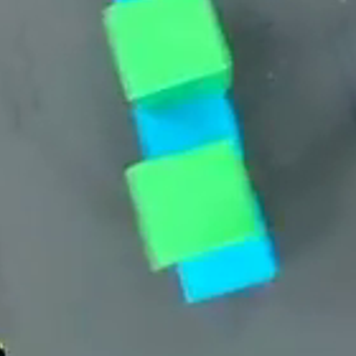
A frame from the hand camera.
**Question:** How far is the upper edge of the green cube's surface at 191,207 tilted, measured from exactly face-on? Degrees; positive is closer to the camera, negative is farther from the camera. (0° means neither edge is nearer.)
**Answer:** 0

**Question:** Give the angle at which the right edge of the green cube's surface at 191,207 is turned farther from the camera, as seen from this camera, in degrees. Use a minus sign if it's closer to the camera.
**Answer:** -4

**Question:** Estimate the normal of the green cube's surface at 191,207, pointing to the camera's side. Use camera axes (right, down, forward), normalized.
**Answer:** [-0.09, -0.05, -0.99]

